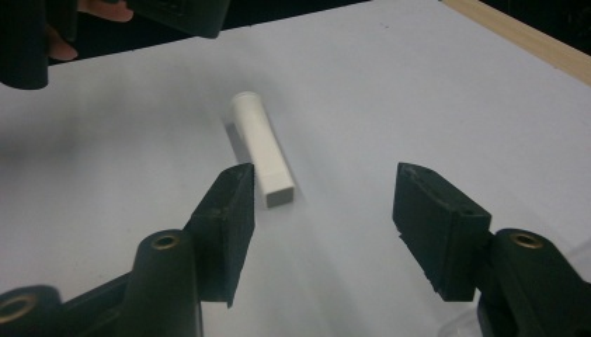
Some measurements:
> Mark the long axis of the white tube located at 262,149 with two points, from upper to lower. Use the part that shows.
240,93 and 284,204
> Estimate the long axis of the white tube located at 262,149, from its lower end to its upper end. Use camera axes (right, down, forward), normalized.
[-0.35, -0.75, 0.56]
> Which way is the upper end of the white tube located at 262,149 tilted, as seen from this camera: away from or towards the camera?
Away
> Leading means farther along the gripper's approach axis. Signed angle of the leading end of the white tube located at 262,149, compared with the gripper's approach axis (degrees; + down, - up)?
-35
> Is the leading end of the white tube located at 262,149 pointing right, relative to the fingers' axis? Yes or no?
No
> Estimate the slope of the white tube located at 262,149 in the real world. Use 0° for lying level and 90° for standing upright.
2°
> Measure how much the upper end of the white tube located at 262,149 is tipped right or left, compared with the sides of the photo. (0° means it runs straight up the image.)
Left by 22°
